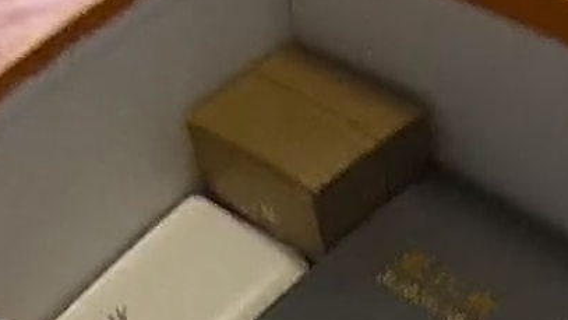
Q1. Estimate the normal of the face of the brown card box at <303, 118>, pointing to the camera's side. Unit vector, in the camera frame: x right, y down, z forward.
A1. (-0.22, -0.69, -0.69)

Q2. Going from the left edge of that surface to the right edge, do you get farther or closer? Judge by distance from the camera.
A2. Closer.

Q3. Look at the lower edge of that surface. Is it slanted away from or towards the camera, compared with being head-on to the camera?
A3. Towards.

